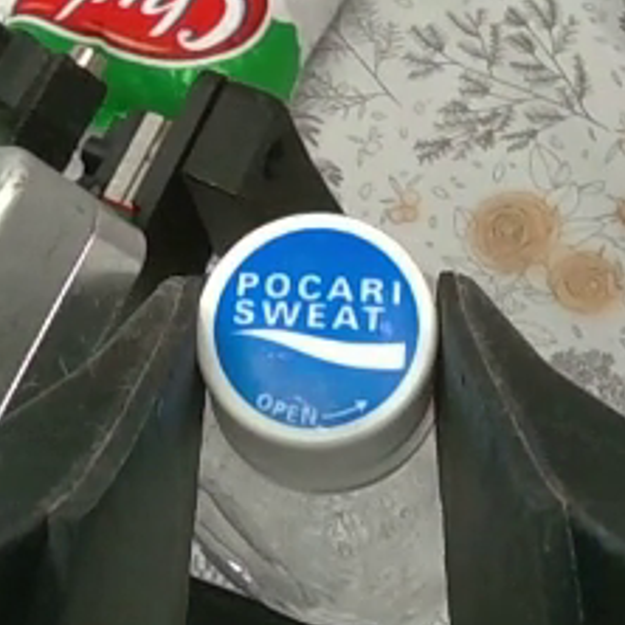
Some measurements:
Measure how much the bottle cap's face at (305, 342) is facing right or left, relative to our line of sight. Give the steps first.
Normal (right, down, forward): [-0.07, -0.31, -0.95]
Result: left by 5°

